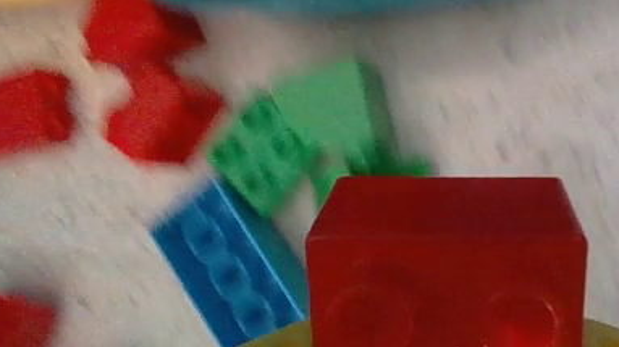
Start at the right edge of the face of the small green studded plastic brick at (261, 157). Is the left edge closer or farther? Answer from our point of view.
farther
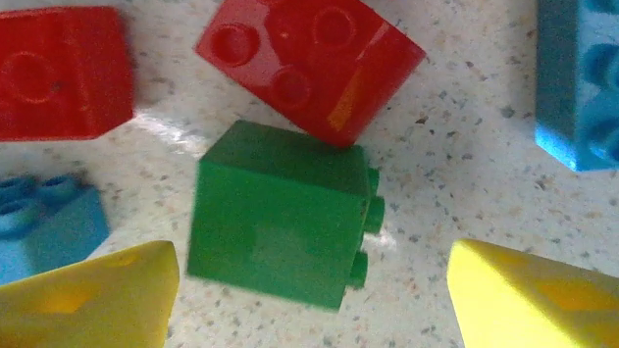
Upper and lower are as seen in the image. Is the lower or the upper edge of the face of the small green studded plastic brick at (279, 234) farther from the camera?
lower
